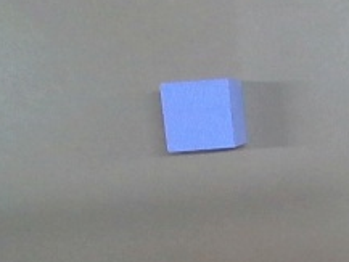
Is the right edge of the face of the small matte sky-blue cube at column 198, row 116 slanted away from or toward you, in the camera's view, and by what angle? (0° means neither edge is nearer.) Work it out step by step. Normal (right, down, forward): (-0.28, 0.09, -0.95)
Result: toward by 14°
